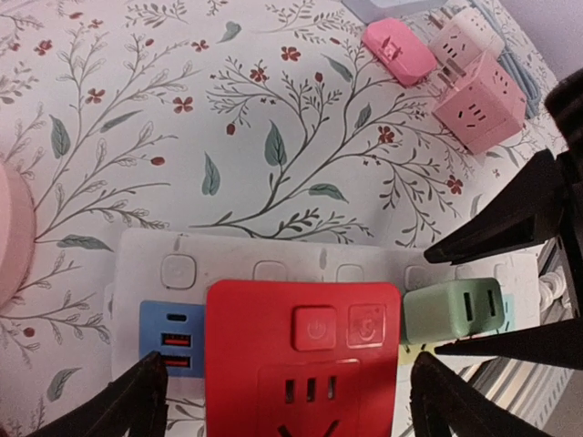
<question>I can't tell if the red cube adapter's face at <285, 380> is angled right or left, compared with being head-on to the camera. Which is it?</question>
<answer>Right</answer>
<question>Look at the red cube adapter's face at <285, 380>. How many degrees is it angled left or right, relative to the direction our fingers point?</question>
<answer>Right by 18 degrees</answer>
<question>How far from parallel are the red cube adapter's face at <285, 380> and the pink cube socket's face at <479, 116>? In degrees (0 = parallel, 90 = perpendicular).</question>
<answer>89 degrees</answer>
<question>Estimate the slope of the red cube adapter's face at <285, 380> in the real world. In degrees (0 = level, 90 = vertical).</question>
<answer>2 degrees</answer>
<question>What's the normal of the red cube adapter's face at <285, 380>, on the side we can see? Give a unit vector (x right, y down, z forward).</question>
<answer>x=0.26, y=-0.21, z=-0.94</answer>
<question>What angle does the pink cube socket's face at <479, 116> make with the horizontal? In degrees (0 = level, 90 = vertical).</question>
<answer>89 degrees</answer>
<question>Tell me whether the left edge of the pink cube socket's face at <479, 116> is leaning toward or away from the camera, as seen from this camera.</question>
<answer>Away</answer>
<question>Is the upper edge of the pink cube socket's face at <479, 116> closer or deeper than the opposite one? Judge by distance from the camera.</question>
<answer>Closer</answer>
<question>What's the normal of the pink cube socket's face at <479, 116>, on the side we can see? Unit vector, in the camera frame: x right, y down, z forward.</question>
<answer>x=-0.59, y=0.73, z=-0.34</answer>
